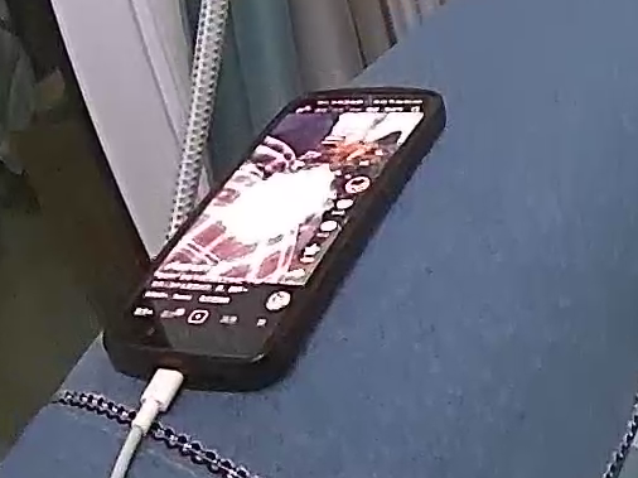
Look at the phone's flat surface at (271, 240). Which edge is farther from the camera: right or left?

Left.

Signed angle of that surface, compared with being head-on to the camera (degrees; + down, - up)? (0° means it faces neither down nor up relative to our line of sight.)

-56

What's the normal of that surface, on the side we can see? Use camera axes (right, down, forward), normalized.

x=-0.27, y=-0.79, z=-0.55

